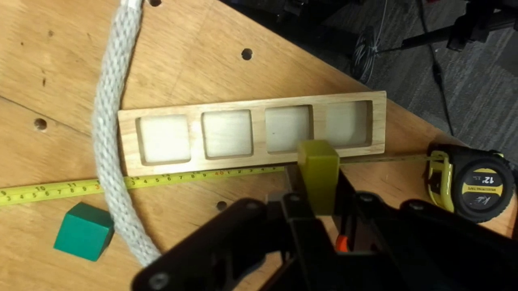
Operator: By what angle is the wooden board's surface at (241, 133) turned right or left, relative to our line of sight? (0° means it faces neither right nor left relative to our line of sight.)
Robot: 2° right
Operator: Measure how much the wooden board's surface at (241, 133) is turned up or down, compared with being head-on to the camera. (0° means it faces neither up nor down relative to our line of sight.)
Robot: 10° down
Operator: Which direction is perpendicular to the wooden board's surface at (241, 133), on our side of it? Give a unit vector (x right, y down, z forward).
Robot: [0.10, 0.21, -0.97]
